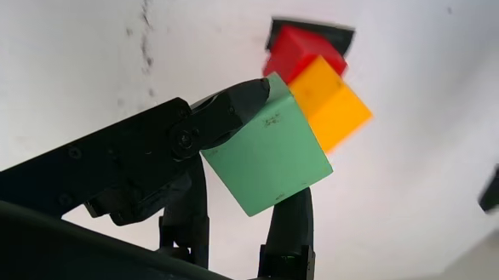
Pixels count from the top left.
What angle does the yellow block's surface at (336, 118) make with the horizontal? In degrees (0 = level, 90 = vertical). 7°.
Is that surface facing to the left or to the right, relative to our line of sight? Right.
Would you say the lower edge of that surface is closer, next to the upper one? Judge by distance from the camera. Nope.
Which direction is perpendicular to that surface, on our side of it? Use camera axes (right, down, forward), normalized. [0.21, 0.53, -0.82]
